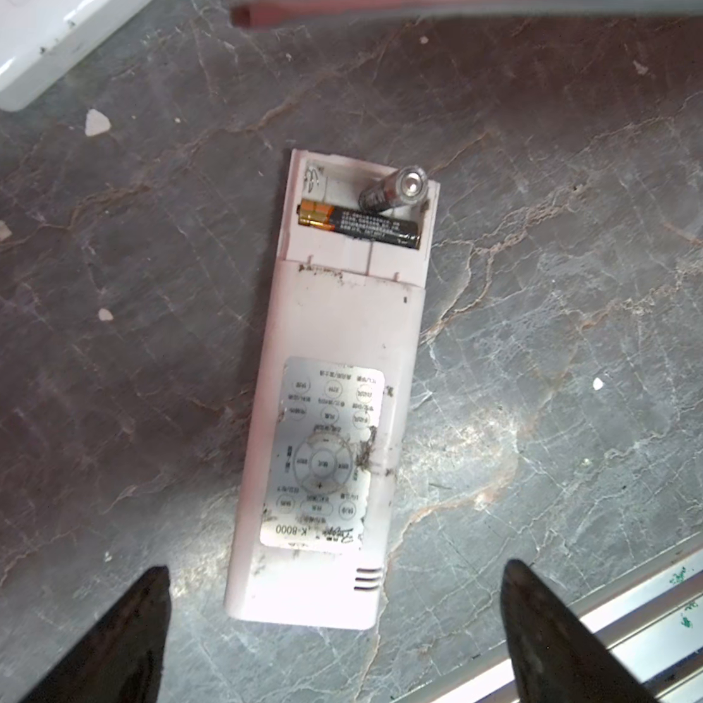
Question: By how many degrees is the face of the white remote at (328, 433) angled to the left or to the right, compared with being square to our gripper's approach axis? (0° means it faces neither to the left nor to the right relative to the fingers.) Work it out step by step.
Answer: Normal (right, down, forward): x=0.17, y=0.03, z=-0.99
Fingers: x=-0.05, y=-0.46, z=0.89
Result: to the right by 8 deg

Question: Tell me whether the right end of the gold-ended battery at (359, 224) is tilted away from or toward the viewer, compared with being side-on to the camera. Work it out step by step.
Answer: Ends: right (420, 237); left (297, 211)
Axis, left to right (right, down, forward): x=0.97, y=0.14, z=0.21
Result: away from the viewer

